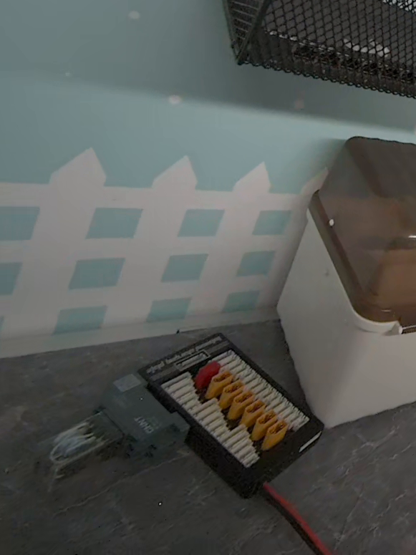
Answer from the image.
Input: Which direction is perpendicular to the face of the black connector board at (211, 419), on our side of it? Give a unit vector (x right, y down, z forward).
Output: [0.20, -0.74, -0.64]
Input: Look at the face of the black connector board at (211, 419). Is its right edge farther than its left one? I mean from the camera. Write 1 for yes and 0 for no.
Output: 1
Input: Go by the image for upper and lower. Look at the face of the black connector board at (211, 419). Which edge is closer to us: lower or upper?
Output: the lower edge
